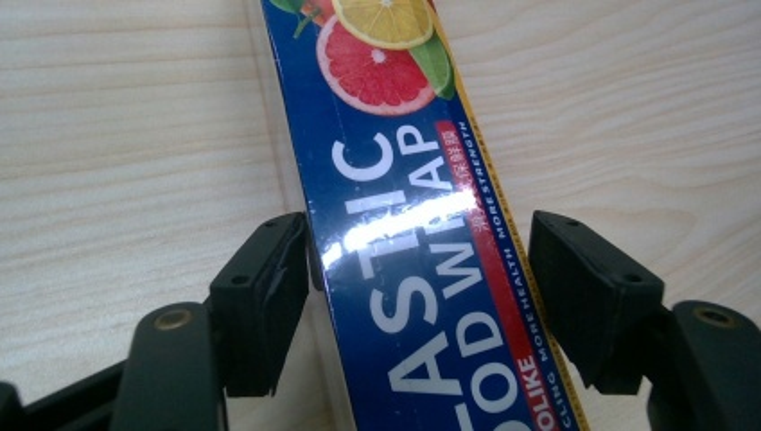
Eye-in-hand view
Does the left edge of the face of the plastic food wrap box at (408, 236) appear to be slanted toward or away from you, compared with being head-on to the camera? Toward.
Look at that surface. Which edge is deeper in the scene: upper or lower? Upper.
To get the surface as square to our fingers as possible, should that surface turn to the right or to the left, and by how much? Turn it 13° left.
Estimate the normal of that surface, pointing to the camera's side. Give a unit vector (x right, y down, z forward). x=0.19, y=-0.30, z=-0.94
